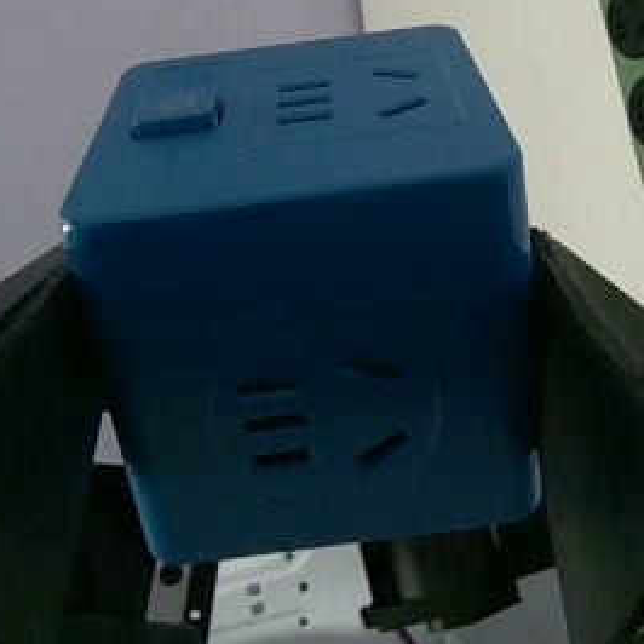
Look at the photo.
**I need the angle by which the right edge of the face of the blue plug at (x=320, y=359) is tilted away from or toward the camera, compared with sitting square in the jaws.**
Away by 3°.

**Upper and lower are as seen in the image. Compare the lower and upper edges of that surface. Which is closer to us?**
Upper.

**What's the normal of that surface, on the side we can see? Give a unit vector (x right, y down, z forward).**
(0.02, 0.55, -0.84)

